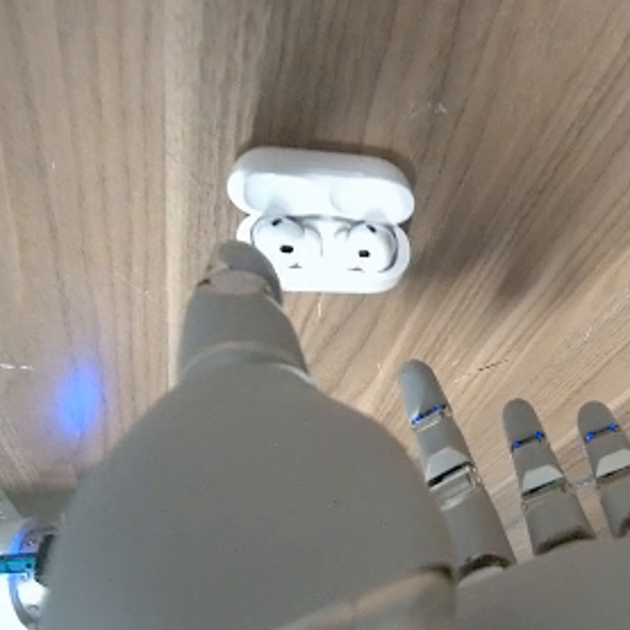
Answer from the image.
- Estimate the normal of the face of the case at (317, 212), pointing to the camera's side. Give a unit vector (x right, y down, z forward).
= (-0.09, 0.53, -0.84)
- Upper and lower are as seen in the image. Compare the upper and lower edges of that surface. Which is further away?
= Lower
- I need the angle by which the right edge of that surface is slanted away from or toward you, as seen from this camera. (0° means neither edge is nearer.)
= 6 deg toward
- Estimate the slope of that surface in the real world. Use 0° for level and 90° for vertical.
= 21 deg
